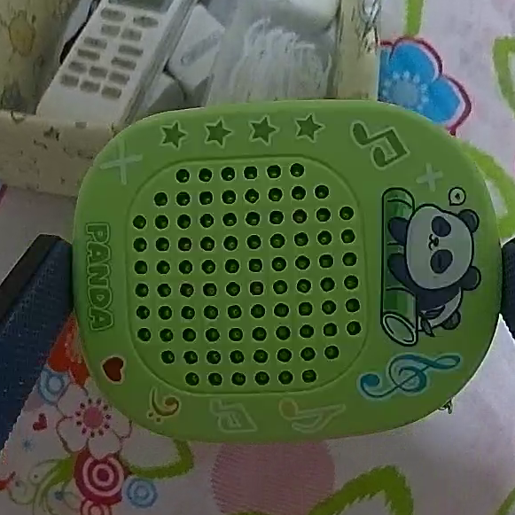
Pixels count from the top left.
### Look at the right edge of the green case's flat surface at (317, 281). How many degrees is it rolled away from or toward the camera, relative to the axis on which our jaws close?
toward by 1 degree

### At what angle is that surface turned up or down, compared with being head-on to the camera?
down by 3 degrees

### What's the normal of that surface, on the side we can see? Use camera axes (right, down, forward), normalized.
[-0.06, 0.01, -1.00]

